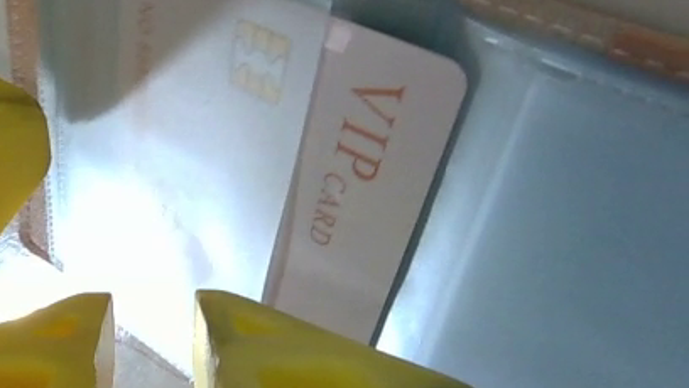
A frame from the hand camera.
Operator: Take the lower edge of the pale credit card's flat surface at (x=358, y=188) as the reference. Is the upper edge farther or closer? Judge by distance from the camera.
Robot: closer
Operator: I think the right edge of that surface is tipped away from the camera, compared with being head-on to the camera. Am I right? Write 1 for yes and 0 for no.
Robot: 0
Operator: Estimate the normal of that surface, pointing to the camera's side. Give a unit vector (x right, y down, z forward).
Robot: (-0.51, 0.43, -0.75)
